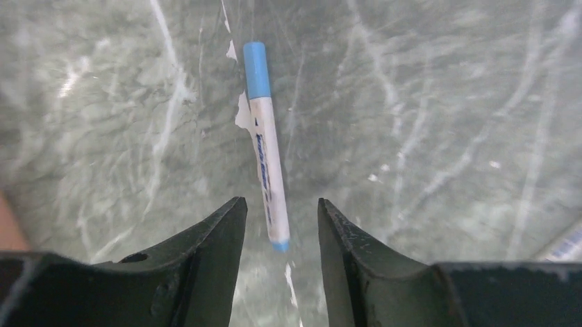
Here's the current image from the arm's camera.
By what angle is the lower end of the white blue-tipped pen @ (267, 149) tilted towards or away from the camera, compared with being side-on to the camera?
away by 6°
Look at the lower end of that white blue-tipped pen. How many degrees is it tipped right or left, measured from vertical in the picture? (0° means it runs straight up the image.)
right by 8°
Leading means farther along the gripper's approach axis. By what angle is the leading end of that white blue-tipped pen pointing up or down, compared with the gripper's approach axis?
up by 49°
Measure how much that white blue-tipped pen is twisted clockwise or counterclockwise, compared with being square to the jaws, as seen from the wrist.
counterclockwise by 11°
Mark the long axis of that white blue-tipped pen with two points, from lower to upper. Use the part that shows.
(282, 252) and (251, 42)
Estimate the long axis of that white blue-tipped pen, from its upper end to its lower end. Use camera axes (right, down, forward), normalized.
x=0.13, y=0.98, z=0.14
